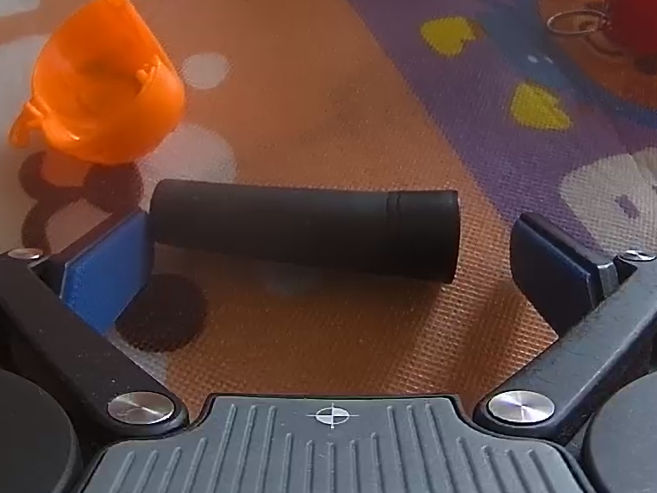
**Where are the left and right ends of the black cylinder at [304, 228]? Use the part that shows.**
[149, 208] and [459, 241]

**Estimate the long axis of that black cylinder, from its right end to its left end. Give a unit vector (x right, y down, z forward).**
[-0.99, -0.10, 0.08]

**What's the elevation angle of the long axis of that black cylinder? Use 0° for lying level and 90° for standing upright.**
3 deg

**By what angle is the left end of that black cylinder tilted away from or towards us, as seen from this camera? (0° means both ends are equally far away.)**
away by 7 deg

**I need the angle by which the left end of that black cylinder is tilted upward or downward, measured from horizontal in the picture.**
up by 6 deg

